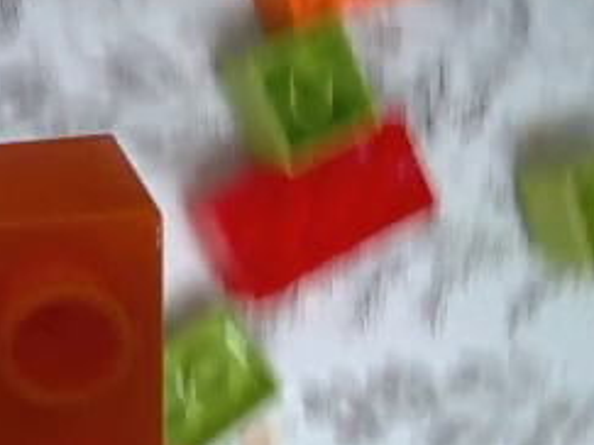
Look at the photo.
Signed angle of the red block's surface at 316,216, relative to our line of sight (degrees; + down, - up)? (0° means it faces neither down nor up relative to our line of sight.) 4
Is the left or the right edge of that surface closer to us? the left edge
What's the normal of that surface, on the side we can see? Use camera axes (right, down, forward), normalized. (0.47, 0.07, -0.88)
